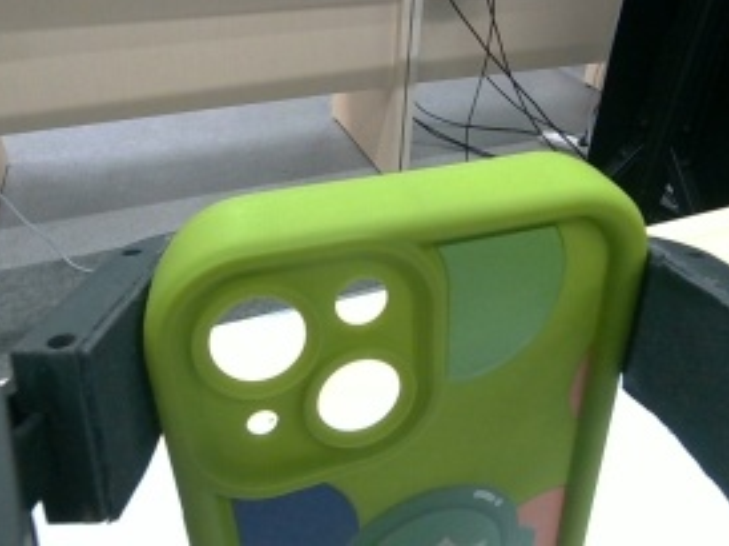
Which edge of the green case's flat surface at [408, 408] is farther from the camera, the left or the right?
right
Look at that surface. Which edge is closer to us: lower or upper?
upper
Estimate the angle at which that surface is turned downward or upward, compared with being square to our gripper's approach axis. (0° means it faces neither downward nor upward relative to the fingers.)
down by 3°
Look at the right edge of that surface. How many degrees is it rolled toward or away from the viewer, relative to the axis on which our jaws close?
away by 12°
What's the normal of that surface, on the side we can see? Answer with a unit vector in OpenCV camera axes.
(0.21, 0.43, -0.88)
